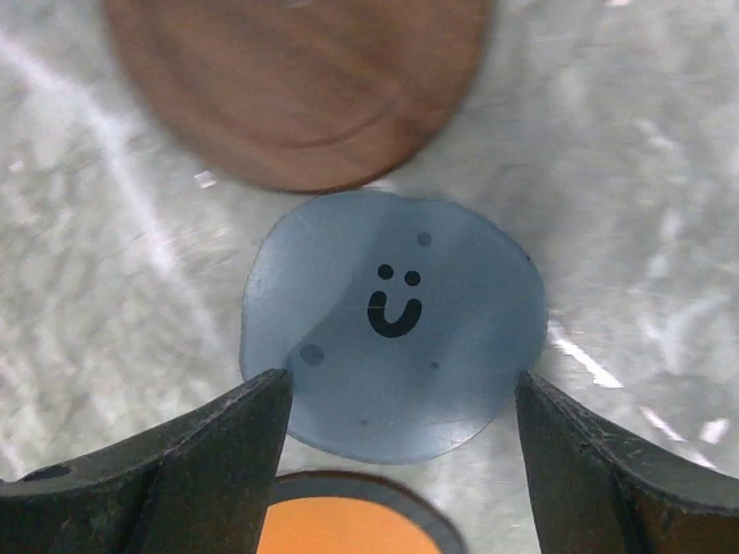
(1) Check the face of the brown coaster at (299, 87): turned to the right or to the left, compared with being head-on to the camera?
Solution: Left.
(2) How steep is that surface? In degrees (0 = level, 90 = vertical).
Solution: 0 degrees.
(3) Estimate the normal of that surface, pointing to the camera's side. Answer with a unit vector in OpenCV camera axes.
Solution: x=-0.15, y=0.27, z=-0.95
